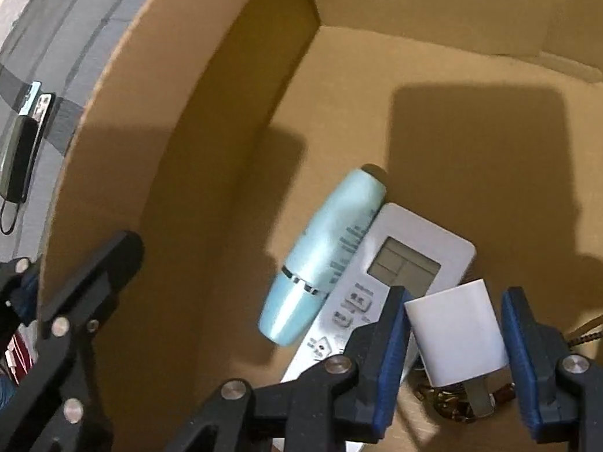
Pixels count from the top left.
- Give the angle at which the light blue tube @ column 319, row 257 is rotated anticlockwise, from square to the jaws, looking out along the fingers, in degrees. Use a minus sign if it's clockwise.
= -33
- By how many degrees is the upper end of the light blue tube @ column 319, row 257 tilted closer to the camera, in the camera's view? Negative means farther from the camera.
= 4
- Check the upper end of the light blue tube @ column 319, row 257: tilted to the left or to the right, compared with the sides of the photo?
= right
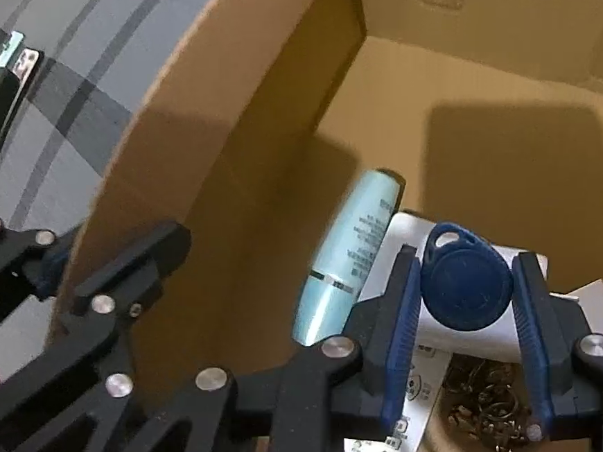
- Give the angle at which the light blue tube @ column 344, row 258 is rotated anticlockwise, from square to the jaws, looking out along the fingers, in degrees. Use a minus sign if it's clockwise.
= -26
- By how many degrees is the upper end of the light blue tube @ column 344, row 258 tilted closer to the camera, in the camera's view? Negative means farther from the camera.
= -6
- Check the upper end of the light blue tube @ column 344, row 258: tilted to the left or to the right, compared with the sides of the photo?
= right
